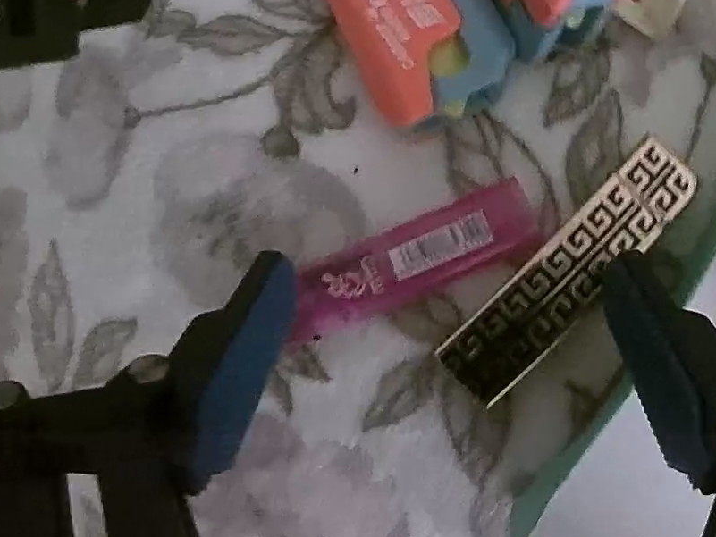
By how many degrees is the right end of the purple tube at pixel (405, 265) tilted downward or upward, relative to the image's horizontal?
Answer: Upward by 24 degrees
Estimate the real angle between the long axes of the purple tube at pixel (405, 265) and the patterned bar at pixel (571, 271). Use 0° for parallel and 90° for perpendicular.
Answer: 19 degrees
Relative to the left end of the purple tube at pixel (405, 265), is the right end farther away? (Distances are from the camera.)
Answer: No
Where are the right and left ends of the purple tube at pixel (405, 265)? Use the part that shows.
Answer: (530, 205) and (278, 319)
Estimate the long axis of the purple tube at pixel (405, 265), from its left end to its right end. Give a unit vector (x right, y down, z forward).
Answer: [0.89, -0.40, -0.22]
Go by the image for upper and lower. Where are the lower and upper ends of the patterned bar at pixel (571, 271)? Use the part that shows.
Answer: (458, 381) and (675, 155)
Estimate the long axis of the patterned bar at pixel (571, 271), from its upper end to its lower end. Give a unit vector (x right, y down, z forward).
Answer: [-0.71, 0.68, 0.18]
